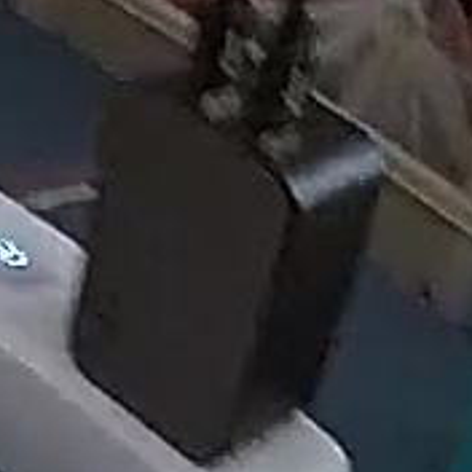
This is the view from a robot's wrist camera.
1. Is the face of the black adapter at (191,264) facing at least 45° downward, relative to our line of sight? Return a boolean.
false
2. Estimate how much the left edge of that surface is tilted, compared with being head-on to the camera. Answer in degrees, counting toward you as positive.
-33
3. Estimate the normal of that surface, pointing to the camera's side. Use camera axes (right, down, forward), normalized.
x=-0.50, y=0.28, z=-0.82
